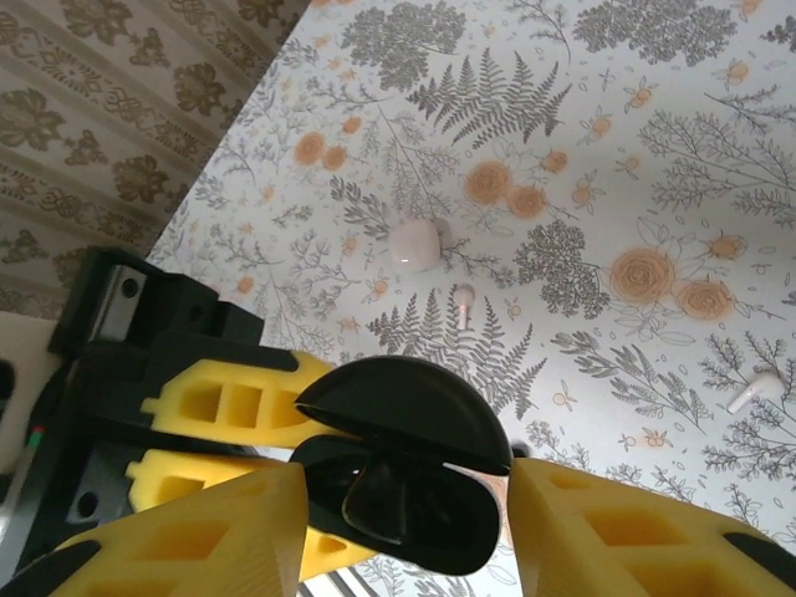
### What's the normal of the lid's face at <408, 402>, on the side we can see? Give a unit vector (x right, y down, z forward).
x=-0.14, y=-0.54, z=-0.83

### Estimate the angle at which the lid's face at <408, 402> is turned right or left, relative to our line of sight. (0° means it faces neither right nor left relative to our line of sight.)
7 degrees left

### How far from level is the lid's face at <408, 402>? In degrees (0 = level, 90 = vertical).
25 degrees

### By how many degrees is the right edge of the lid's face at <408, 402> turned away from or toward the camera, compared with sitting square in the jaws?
7 degrees toward

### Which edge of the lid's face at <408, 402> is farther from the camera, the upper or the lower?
Upper

